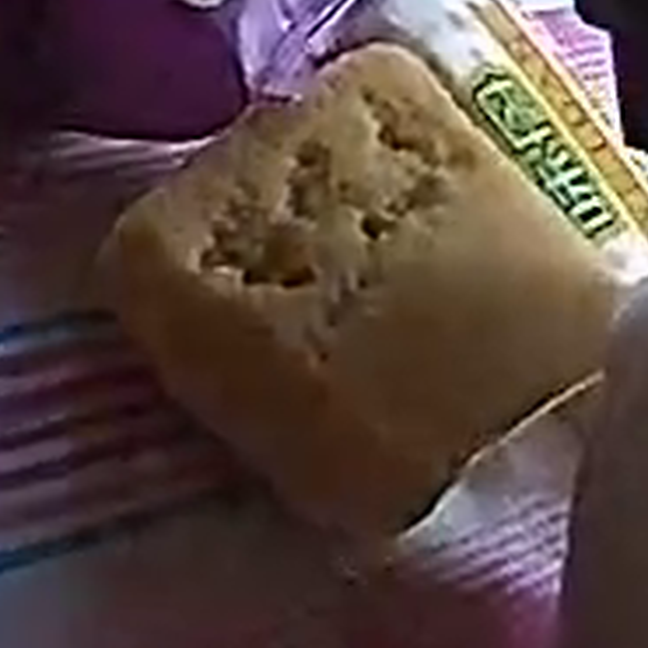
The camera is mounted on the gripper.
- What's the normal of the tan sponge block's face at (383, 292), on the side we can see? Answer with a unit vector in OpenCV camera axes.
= x=0.40, y=-0.57, z=-0.72
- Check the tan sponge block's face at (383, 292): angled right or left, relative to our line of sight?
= right
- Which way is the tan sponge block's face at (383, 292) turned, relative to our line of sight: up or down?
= up
